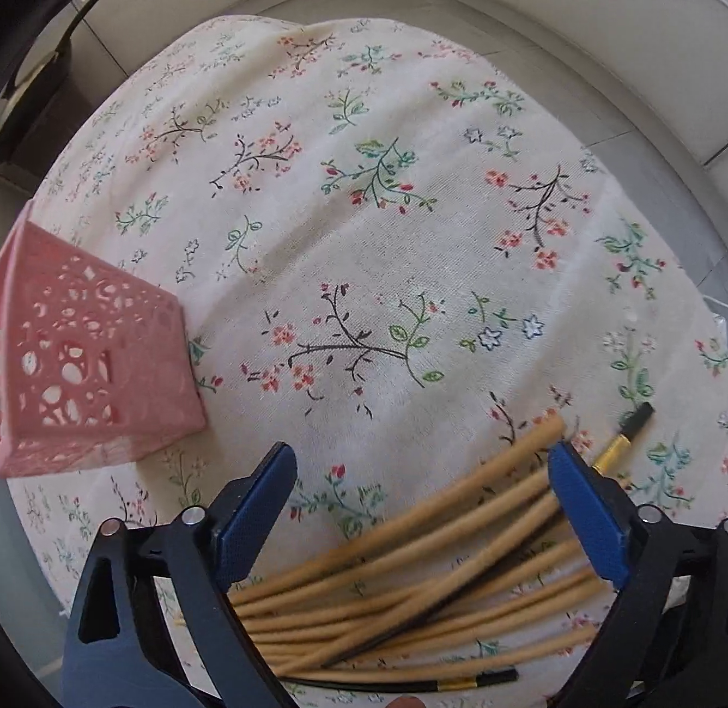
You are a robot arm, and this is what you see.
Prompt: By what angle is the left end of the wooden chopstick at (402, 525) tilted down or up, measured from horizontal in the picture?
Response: Down by 29 degrees.

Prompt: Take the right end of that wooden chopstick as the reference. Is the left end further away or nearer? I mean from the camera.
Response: Further away.

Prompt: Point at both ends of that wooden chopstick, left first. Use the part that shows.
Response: (230, 601) and (562, 419)

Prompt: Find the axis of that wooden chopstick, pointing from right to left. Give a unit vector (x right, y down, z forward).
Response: x=-0.84, y=0.53, z=0.07

